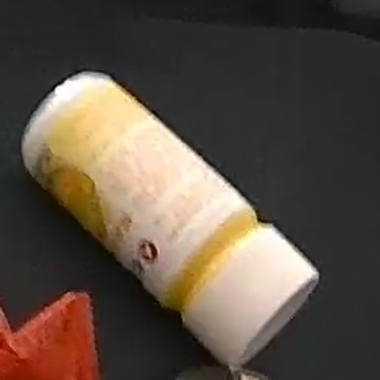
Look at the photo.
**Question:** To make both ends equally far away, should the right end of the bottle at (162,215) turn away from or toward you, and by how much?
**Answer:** Turn it away from me by 16°

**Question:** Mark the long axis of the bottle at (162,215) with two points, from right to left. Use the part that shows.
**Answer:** (277,333) and (43,101)

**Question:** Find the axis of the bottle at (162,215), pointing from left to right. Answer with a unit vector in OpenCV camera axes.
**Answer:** [0.70, 0.66, -0.27]

